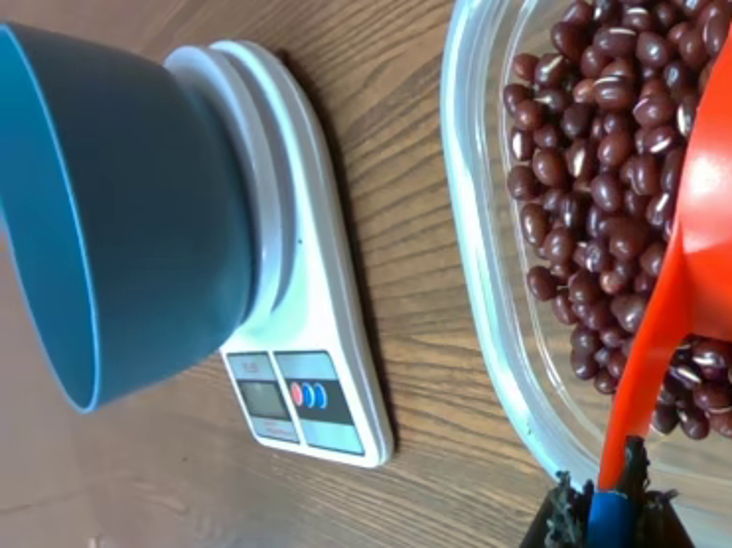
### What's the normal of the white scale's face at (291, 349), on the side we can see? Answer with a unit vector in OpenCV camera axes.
(-0.84, 0.26, -0.48)

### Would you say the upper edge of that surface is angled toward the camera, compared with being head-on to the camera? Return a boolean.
True

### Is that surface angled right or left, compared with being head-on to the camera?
Left.

